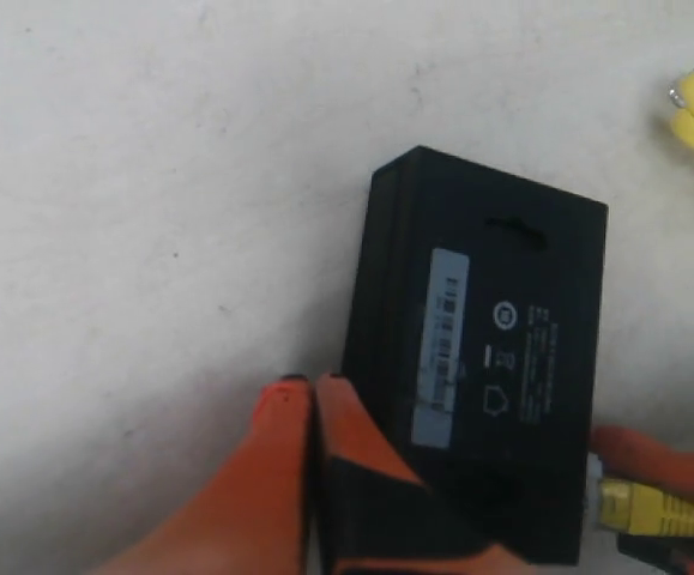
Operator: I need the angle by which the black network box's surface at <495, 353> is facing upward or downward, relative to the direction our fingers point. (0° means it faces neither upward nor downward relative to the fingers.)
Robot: up by 31 degrees
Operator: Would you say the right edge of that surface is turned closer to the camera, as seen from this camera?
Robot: no
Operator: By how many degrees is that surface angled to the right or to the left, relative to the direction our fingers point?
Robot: right by 26 degrees
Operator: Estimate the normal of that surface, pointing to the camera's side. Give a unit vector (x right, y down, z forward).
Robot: [0.45, -0.12, -0.89]
